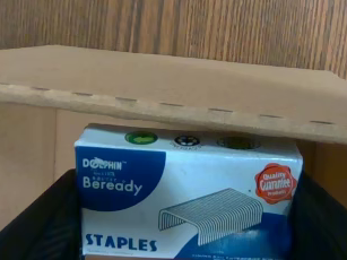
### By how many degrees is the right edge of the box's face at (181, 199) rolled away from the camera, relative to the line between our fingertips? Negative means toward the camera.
-4

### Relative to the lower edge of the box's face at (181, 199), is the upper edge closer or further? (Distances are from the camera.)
closer

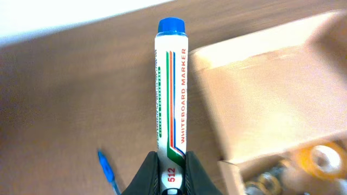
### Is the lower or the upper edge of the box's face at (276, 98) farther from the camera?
upper

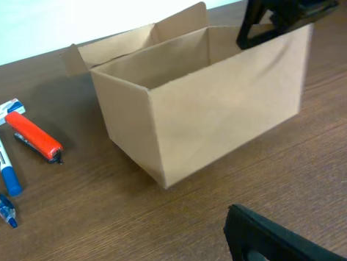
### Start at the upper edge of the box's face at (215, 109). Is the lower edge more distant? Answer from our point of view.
yes

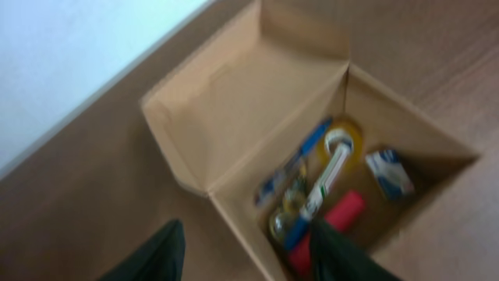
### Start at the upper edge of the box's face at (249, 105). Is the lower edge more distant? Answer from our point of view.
no

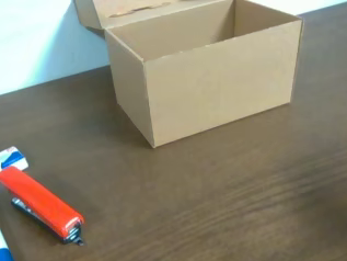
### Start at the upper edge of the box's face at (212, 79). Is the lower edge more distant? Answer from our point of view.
yes

